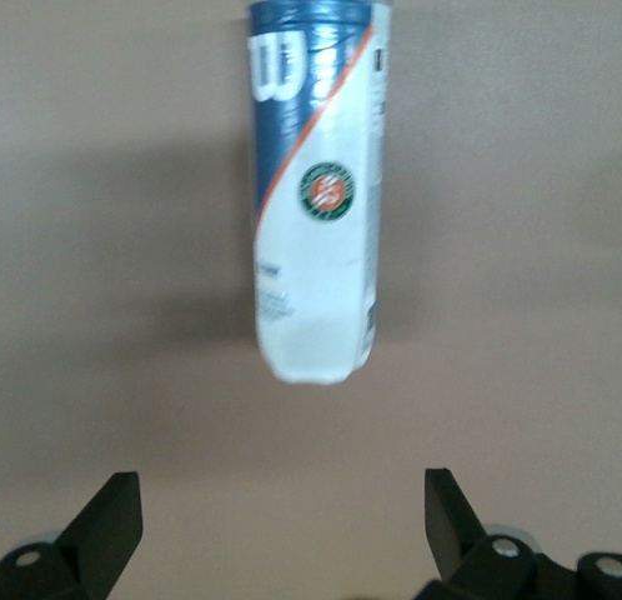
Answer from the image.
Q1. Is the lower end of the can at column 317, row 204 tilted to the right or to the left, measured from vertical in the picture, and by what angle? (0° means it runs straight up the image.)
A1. 0 degrees.

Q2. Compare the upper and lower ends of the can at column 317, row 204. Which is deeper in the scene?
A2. Lower.

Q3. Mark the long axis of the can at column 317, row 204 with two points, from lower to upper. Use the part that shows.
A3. column 317, row 382 and column 317, row 0

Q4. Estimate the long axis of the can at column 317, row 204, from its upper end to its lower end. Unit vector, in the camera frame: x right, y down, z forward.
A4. [0.01, 0.94, 0.33]

